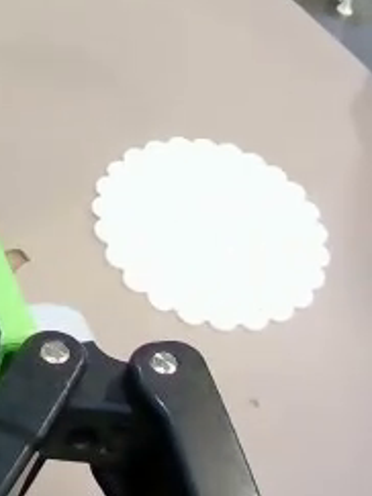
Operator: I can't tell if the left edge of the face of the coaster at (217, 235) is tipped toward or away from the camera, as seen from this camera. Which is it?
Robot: Toward
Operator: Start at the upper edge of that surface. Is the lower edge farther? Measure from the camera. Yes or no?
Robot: No
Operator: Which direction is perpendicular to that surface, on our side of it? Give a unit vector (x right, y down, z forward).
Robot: [0.28, -0.67, -0.68]
